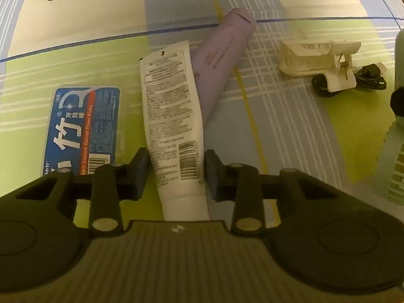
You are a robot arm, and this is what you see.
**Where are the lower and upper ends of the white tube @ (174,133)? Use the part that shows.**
(186,223) and (163,44)

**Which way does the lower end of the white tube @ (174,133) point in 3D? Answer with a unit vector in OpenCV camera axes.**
x=0.16, y=0.98, z=-0.15

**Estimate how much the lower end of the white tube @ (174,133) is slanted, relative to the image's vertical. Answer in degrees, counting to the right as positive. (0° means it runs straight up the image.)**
8

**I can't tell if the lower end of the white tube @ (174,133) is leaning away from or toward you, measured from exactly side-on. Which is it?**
Toward me.

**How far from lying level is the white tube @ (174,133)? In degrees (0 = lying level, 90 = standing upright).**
0 deg.

